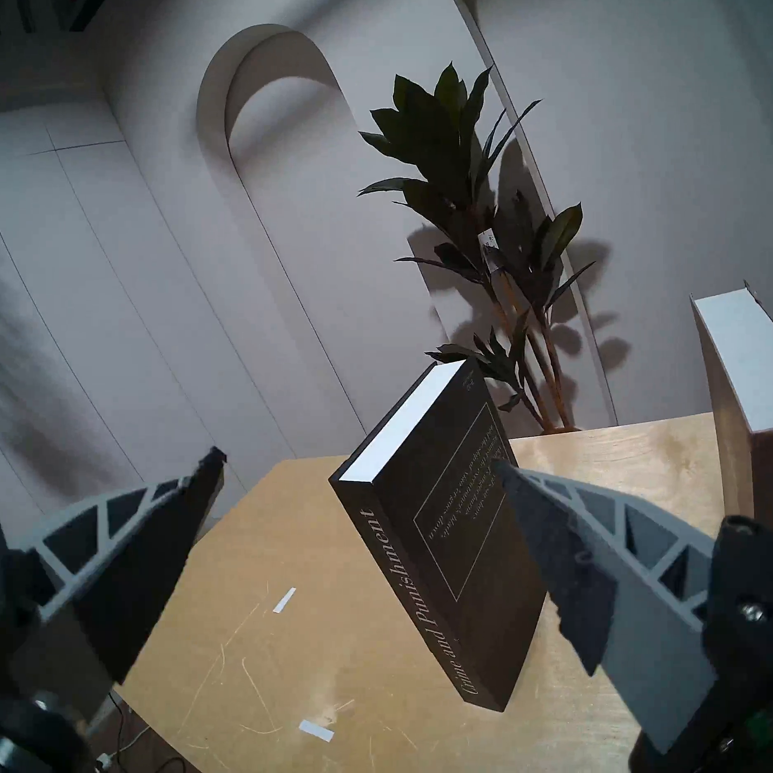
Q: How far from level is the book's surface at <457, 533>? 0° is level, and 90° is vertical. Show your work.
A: Normal (right, down, forward): [0.76, -0.12, -0.64]
Up: [-0.41, -0.85, -0.32]
Result: 90 degrees
